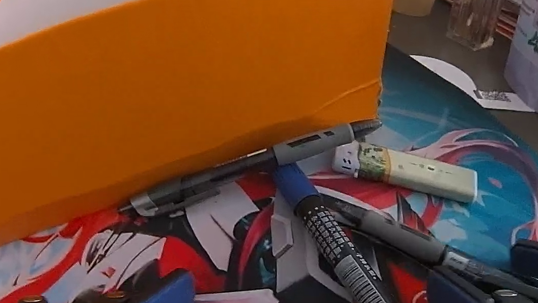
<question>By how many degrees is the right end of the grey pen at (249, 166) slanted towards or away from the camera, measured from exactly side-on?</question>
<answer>2 deg away from the camera.</answer>
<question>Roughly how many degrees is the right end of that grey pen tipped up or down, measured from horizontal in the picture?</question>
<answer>20 deg up.</answer>
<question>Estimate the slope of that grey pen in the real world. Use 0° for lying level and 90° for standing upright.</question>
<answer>9 deg.</answer>
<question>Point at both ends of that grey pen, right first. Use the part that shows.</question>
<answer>(379, 120) and (120, 215)</answer>
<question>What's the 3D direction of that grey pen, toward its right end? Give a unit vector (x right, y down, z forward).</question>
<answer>(0.94, -0.33, 0.10)</answer>
